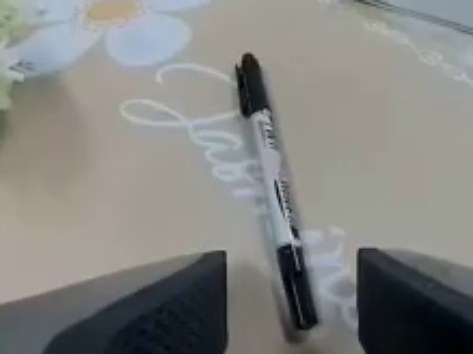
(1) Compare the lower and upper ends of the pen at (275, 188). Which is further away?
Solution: upper
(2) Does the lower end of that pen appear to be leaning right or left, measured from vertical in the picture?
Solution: right
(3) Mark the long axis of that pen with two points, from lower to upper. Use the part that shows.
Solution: (309, 330) and (246, 54)
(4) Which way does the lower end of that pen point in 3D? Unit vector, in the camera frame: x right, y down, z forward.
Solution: x=0.12, y=0.84, z=-0.53
